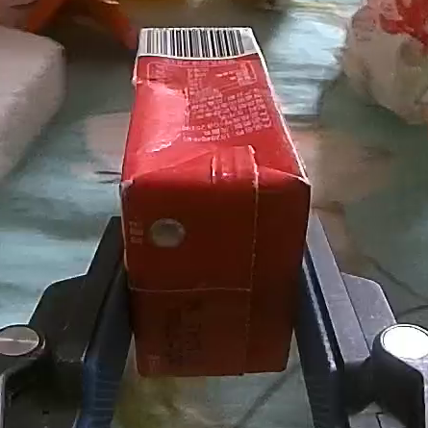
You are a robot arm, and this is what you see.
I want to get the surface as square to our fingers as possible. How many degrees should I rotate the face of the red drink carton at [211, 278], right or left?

Turn it 2 degrees left

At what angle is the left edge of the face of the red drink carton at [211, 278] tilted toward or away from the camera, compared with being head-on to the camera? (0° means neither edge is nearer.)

4 degrees toward

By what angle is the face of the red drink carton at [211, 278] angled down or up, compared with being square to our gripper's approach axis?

7 degrees down

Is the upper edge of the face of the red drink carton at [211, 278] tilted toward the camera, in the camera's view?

Yes

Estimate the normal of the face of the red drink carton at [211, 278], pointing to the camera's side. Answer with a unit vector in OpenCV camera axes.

[0.05, 0.57, -0.82]

